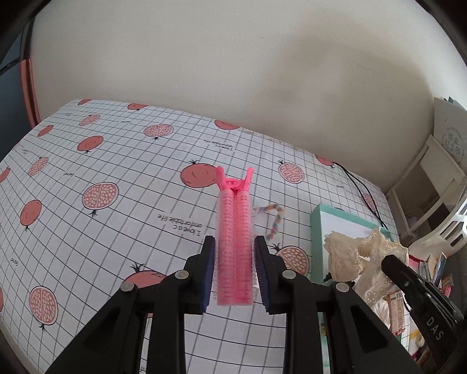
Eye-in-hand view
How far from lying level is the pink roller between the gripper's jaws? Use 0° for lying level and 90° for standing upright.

5 degrees

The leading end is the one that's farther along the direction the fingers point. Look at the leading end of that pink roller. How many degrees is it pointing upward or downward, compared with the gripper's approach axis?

39 degrees up

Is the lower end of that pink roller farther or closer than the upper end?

closer

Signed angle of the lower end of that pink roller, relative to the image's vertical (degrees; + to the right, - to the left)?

0

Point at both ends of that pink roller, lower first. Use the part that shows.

<235, 305> and <234, 166>

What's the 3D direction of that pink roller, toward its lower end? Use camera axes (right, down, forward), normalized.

x=0.00, y=0.79, z=-0.62

